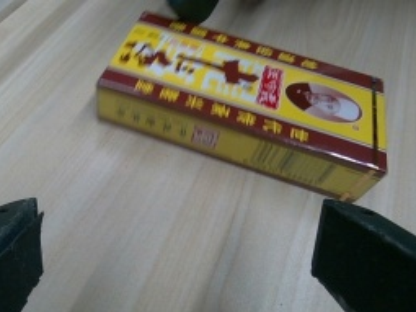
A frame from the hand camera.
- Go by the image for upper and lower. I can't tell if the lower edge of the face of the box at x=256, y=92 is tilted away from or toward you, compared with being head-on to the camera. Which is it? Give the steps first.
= Normal (right, down, forward): (0.22, -0.57, -0.79)
Result: toward me
